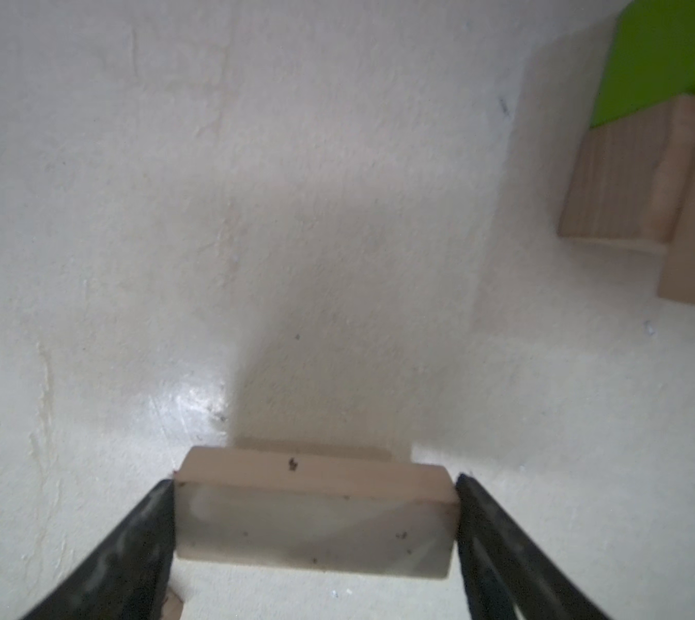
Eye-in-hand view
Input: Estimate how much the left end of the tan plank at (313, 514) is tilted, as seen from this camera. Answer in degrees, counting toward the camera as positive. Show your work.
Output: Ends: left (168, 503); right (460, 525)
Axis, right to left (right, down, forward): [-0.99, -0.08, -0.10]
Result: 3
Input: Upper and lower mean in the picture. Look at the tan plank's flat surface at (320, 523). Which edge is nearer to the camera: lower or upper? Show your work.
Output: Normal (right, down, forward): [0.08, 0.21, -0.97]
Result: upper
